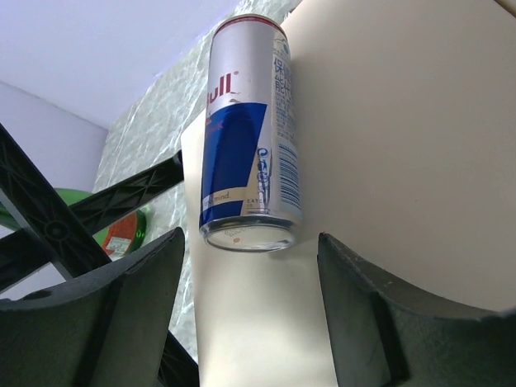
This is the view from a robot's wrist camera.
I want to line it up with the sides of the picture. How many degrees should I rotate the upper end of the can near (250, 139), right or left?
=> Turn it right by 1°
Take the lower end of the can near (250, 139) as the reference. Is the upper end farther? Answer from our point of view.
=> Yes
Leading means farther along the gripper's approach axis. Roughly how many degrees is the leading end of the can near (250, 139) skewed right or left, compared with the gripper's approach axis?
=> Left by 2°
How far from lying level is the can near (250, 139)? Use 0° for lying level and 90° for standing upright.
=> 2°
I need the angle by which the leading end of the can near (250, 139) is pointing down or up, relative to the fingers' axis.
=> Up by 18°
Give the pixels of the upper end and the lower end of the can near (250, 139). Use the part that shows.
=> (248, 14) and (251, 251)
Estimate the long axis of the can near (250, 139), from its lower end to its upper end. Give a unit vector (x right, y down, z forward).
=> (-0.02, -0.92, 0.39)
